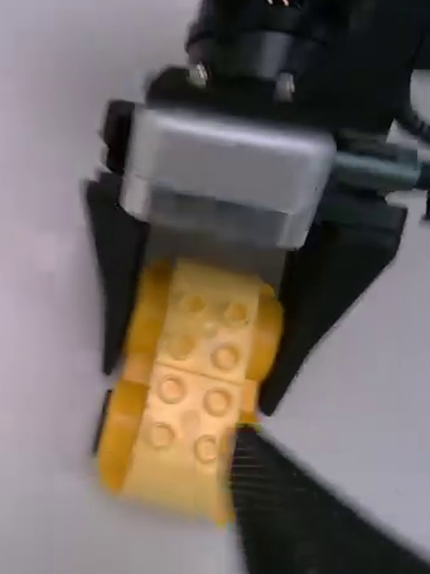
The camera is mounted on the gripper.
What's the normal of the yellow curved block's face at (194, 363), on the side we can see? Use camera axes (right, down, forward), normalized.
[0.16, -0.33, -0.93]
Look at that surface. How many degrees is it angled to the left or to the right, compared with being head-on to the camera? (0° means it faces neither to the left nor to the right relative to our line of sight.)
To the right by 7°
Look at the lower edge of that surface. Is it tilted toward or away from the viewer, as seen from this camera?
Toward the viewer
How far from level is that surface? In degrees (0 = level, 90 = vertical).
2°
